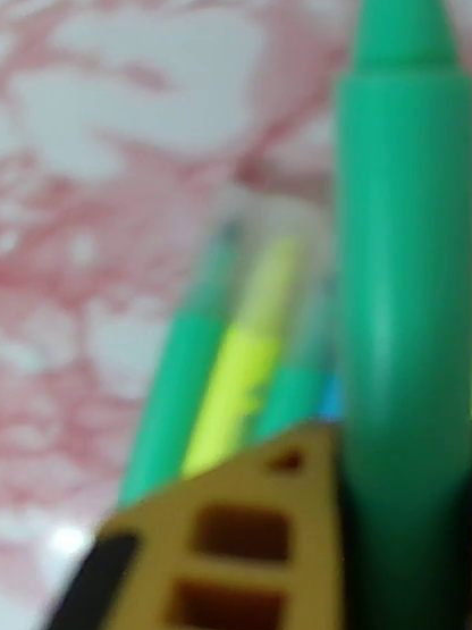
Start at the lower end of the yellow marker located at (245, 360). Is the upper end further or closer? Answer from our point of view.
Closer
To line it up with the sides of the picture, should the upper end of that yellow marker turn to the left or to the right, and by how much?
Turn it 19° left
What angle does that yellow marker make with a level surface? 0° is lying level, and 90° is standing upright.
4°
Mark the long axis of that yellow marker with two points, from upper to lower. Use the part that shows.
(289, 234) and (203, 483)
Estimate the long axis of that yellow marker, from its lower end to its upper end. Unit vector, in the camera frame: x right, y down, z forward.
[0.34, -0.94, -0.09]
